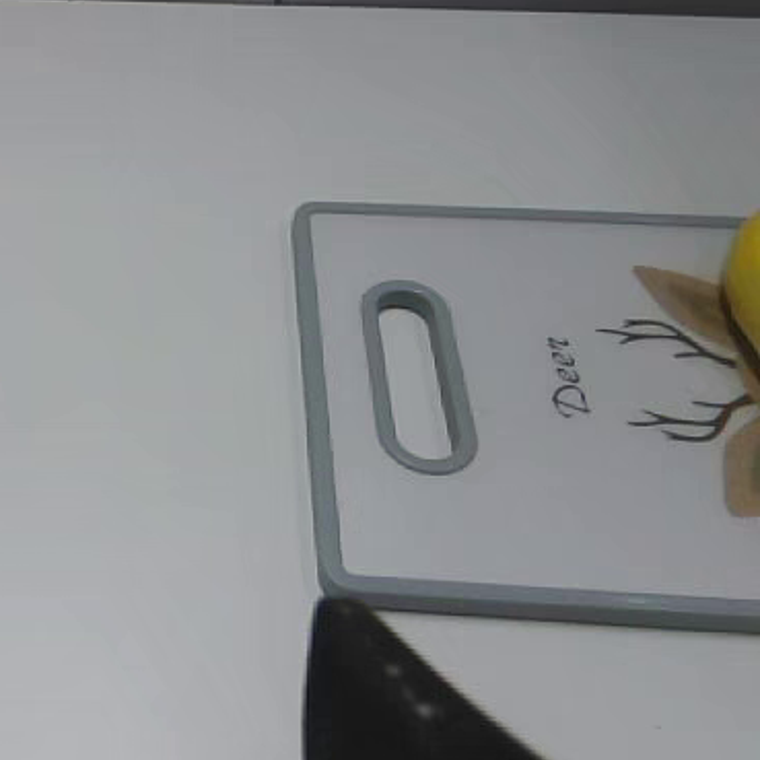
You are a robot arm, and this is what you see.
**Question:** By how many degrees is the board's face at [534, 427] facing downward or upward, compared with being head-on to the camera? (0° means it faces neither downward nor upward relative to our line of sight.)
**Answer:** 41° up

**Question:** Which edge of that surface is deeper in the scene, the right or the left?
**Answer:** right

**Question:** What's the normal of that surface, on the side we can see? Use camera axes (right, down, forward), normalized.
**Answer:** x=0.19, y=-0.66, z=-0.73

